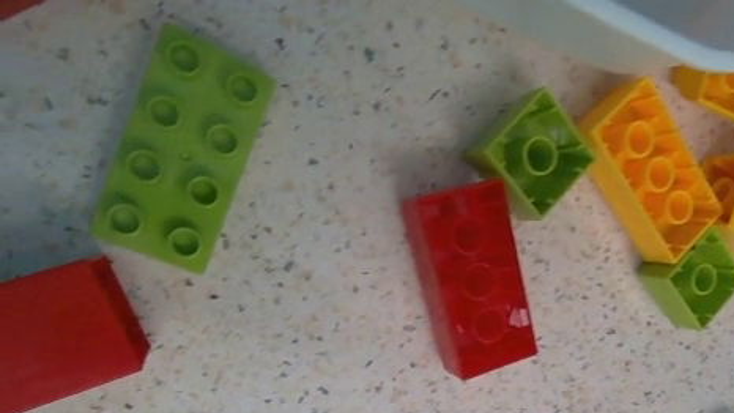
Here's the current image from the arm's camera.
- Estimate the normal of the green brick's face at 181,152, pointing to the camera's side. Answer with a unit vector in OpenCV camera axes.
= [0.25, -0.07, -0.97]
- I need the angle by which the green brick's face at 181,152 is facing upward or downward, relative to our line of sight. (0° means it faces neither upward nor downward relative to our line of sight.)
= 8° up
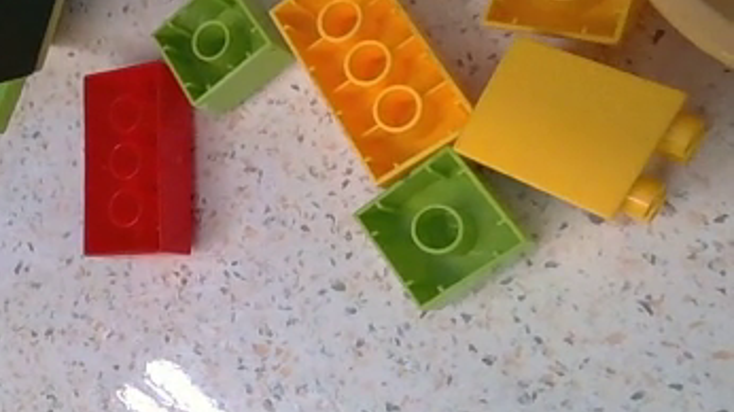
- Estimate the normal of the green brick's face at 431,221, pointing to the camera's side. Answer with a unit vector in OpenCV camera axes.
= [-0.21, -0.14, -0.97]
